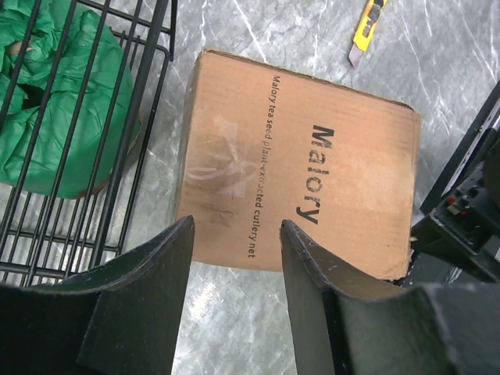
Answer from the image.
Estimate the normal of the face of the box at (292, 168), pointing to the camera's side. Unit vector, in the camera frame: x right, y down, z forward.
x=0.30, y=-0.07, z=-0.95

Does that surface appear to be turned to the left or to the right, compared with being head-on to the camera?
to the right

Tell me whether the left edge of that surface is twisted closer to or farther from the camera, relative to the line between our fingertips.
closer to the camera

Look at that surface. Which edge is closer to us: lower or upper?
the lower edge

